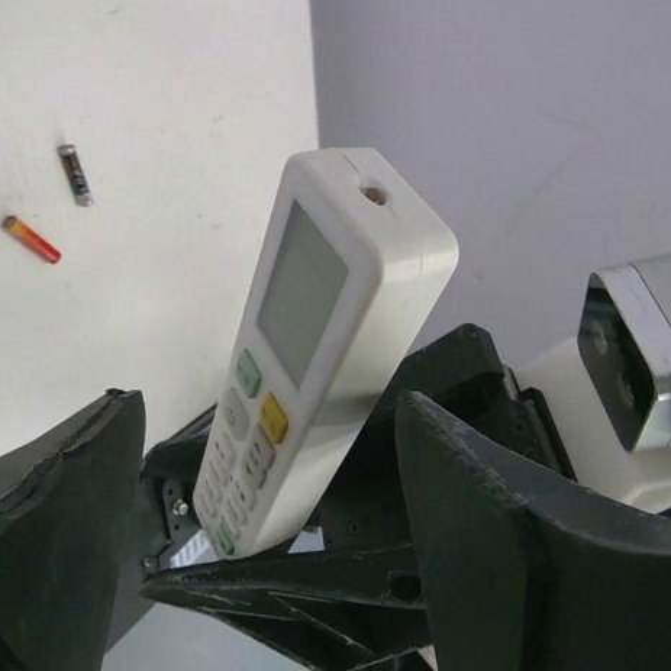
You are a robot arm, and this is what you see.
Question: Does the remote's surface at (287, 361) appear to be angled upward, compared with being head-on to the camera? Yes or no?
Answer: no

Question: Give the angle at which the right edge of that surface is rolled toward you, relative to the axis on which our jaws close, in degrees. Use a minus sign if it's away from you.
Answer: 55

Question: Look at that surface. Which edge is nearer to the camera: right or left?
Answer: right

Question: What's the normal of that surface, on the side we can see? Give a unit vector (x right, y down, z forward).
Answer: x=-0.77, y=0.26, z=-0.58

